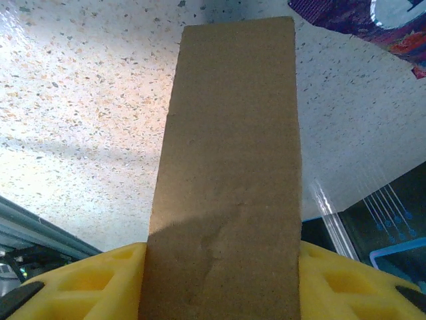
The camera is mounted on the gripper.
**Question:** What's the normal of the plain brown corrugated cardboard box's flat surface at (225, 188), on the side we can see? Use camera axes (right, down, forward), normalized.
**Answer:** x=-0.19, y=-0.35, z=-0.92

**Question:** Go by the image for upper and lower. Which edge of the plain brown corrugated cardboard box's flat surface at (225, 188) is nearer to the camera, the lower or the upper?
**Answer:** Lower

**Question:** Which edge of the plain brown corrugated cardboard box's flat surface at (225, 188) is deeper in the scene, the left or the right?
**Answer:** Left

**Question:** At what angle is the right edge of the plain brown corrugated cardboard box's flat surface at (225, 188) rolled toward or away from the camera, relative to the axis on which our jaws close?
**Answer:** 10 degrees toward

